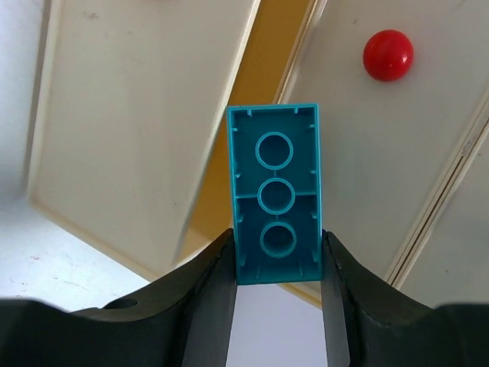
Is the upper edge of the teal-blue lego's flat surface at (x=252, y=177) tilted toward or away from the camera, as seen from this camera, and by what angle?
2 deg toward.
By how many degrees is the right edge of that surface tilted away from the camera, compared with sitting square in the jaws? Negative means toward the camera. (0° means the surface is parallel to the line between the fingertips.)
0
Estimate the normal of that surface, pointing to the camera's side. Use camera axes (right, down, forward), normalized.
[-0.14, 0.05, -0.99]
